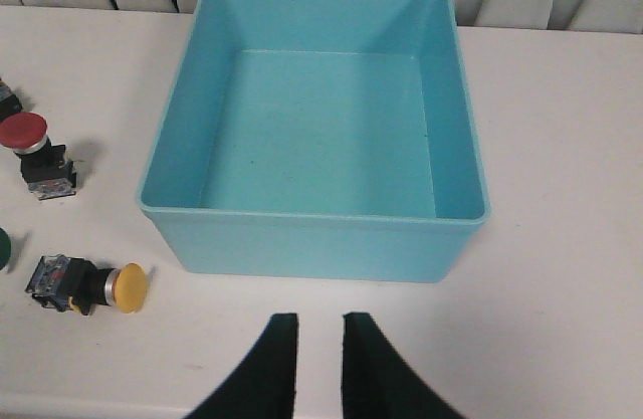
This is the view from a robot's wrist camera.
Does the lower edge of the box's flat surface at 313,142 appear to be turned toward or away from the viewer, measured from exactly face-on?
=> Toward
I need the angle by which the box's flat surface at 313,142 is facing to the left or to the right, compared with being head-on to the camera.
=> 0 degrees
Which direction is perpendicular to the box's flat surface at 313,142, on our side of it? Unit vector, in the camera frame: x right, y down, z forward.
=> x=0.01, y=-0.58, z=-0.81
